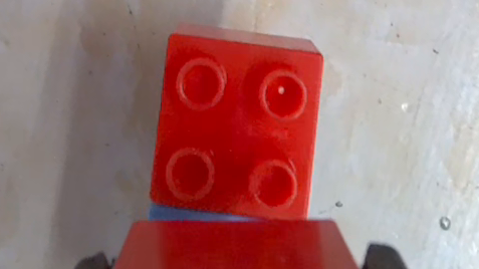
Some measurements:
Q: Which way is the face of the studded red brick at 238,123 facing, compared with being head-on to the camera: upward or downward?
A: downward
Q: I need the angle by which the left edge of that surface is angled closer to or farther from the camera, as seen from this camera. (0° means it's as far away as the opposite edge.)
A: 1° closer to the camera
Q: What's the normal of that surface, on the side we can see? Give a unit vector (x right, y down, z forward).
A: x=0.01, y=0.24, z=-0.97
